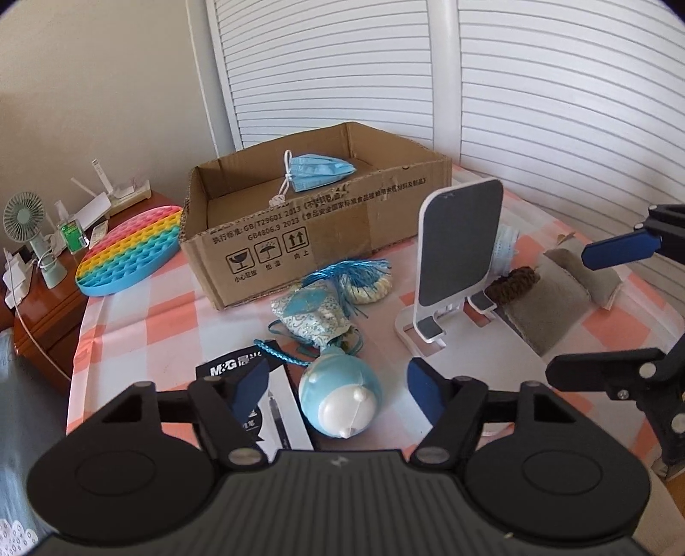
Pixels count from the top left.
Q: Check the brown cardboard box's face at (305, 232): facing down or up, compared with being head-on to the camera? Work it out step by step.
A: Normal (right, down, forward): [0.41, 0.55, -0.73]
Result: down
